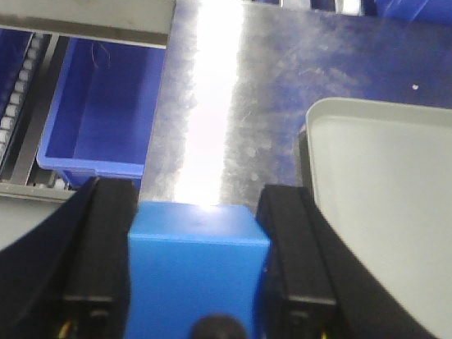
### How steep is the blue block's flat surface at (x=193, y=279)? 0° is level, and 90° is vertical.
47 degrees.

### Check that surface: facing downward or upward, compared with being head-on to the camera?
Down.

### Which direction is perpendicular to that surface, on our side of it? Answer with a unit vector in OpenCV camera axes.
[0.11, 0.29, -0.95]

